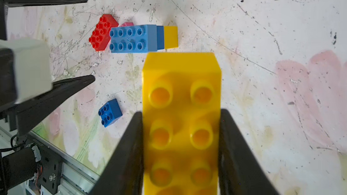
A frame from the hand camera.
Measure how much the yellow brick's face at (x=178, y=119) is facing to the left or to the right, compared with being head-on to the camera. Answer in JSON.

{"direction": "right", "degrees": 3}

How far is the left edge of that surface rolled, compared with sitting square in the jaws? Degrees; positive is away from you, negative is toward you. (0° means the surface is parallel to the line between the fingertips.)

-3

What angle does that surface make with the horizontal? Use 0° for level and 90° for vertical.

35 degrees

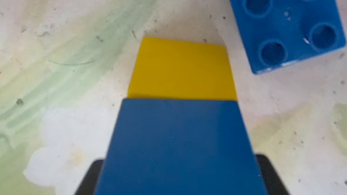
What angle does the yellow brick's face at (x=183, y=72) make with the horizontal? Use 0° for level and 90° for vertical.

88 degrees

